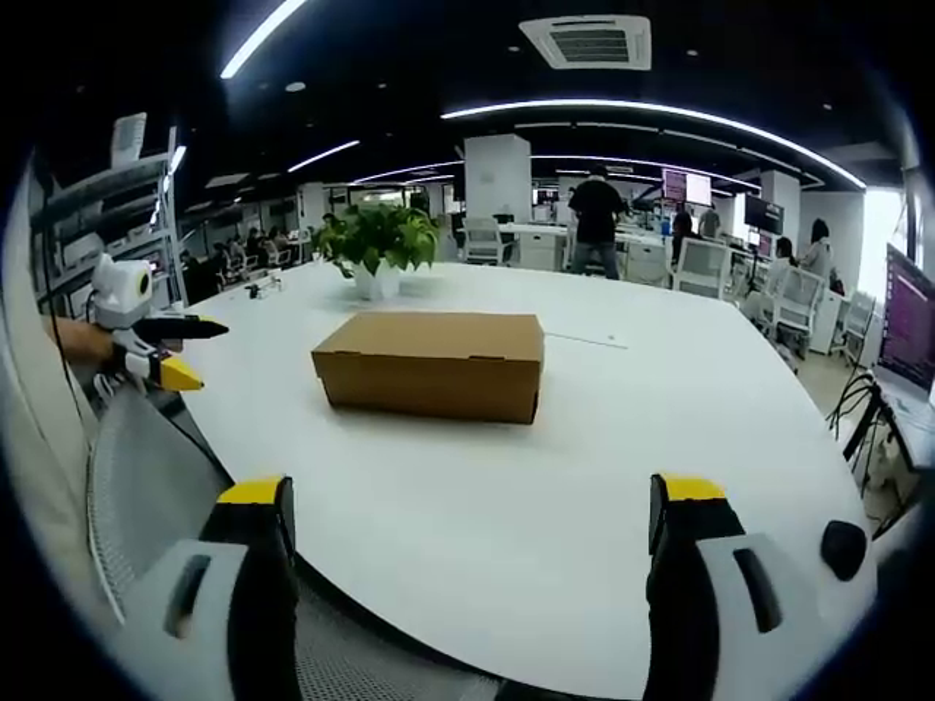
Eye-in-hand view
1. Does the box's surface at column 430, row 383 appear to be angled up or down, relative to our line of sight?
down
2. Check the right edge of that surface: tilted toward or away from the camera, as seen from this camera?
toward the camera
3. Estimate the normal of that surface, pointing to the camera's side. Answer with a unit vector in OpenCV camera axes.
[-0.16, 0.47, -0.87]
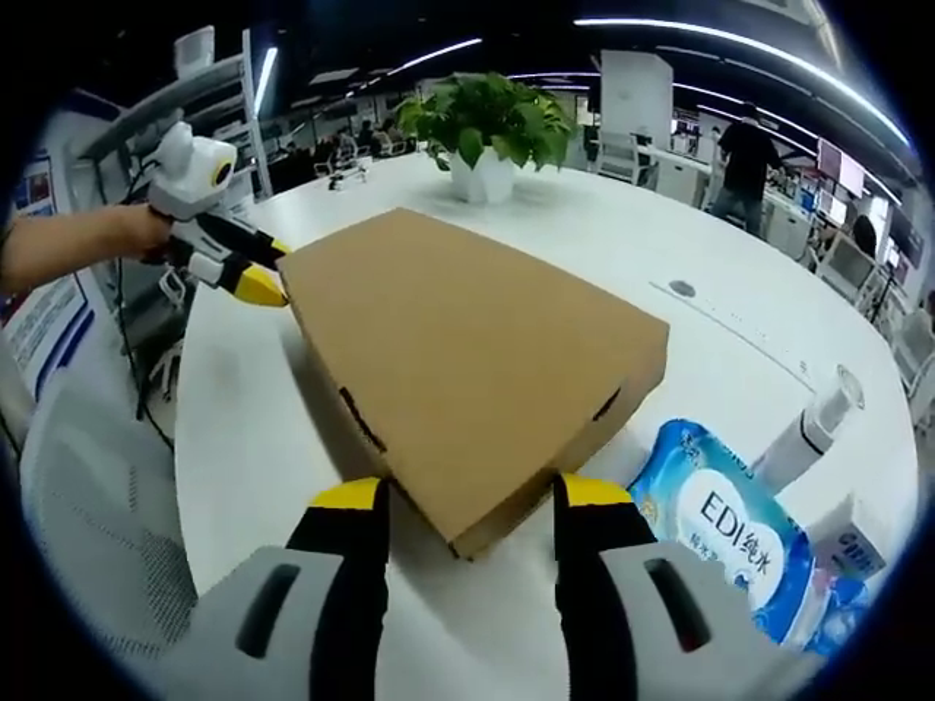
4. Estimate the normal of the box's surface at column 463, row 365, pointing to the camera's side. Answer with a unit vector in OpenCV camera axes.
[-0.08, -0.72, -0.69]
